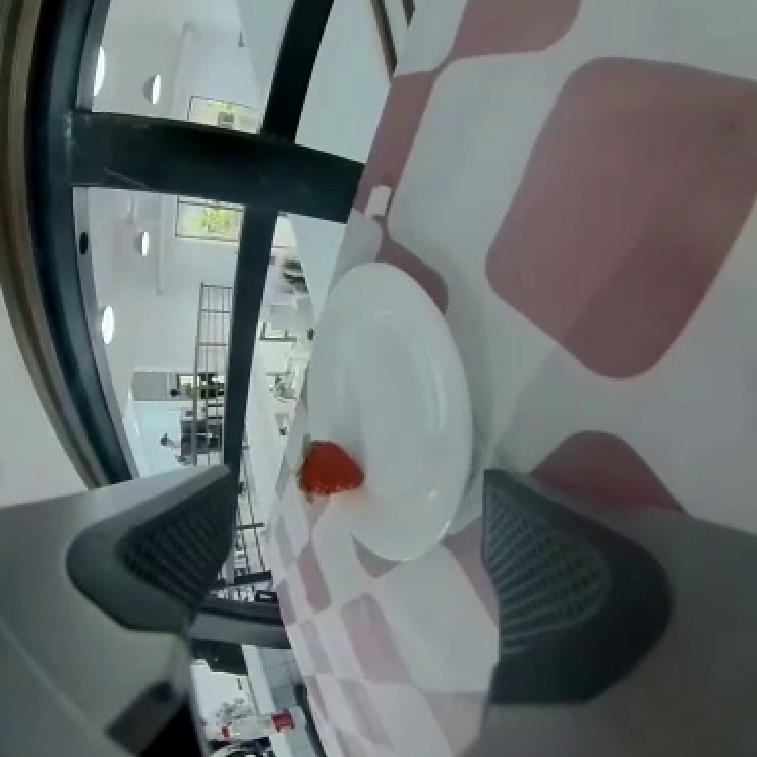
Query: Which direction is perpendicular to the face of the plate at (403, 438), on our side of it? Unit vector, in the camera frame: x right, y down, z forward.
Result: (-0.83, 0.05, -0.55)
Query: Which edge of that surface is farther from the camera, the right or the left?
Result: The left edge
